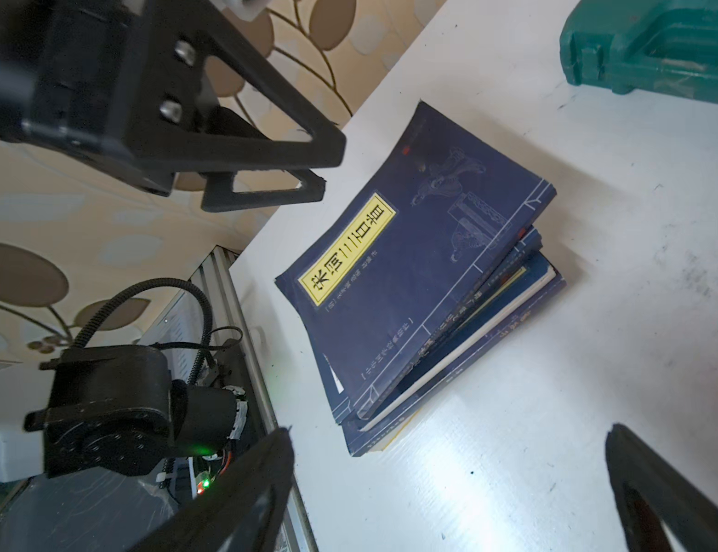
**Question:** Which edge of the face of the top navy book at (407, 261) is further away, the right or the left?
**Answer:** the left edge

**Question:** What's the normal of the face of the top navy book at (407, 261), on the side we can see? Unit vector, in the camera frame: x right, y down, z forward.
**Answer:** x=-0.60, y=-0.30, z=-0.74

